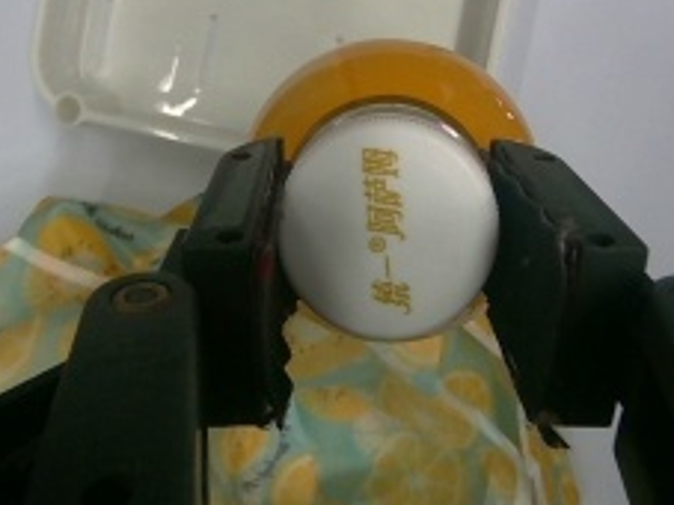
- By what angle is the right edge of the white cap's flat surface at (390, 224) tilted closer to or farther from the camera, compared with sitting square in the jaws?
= 5 degrees closer
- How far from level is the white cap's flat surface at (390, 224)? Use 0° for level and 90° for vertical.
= 4 degrees
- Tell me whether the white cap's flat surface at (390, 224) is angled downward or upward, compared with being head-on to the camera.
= Down
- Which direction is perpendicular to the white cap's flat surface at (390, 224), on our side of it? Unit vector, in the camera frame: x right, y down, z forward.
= (-0.07, 0.27, -0.96)
